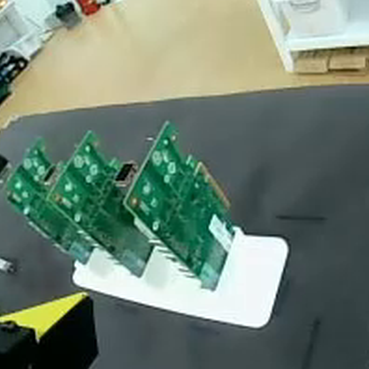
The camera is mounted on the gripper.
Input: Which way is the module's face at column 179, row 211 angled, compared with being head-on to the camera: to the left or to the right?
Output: to the right
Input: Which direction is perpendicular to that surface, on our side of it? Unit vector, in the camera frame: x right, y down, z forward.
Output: x=0.81, y=0.03, z=-0.59
